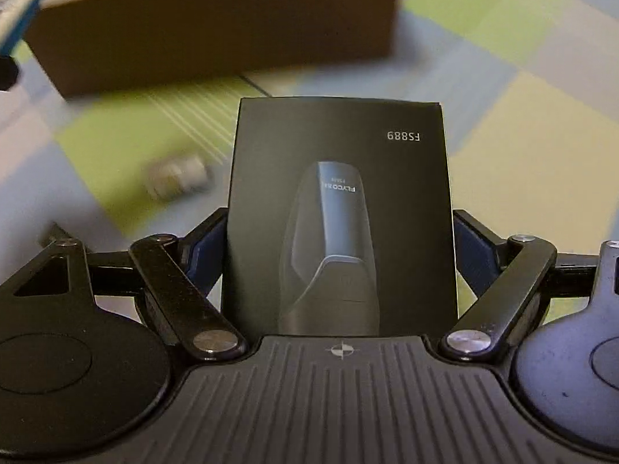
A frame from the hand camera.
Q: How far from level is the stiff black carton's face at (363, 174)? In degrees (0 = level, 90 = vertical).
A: 9 deg
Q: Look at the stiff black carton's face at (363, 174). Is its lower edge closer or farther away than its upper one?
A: closer
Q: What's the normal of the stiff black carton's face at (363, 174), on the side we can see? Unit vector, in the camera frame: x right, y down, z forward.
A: x=-0.04, y=-0.21, z=-0.98
